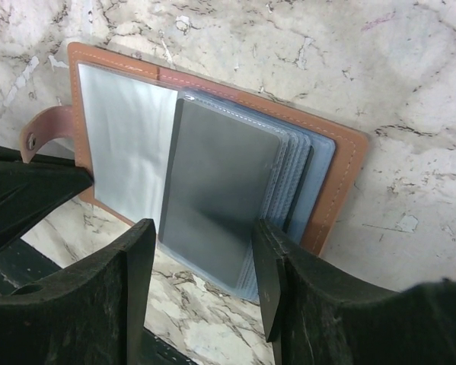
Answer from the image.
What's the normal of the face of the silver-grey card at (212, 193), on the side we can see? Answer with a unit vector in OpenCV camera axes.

x=-0.51, y=0.31, z=-0.80

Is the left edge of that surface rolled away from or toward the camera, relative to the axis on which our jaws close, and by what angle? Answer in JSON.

{"direction": "away", "degrees": 33}

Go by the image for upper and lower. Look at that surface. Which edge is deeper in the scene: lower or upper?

Lower

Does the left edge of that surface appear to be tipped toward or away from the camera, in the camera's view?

Away

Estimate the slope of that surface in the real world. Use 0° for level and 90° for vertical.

2 degrees

